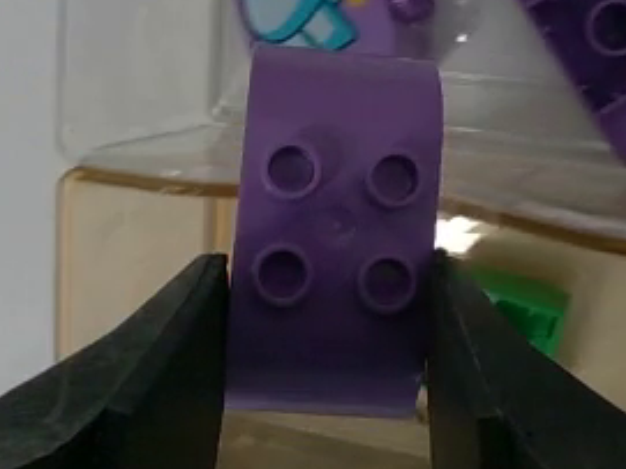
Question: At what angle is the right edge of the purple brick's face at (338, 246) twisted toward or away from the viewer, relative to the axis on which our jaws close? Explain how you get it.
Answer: Normal (right, down, forward): [0.01, 0.00, -1.00]
Line between the fingertips: [1.00, 0.01, -0.06]
Result: Away by 4 deg

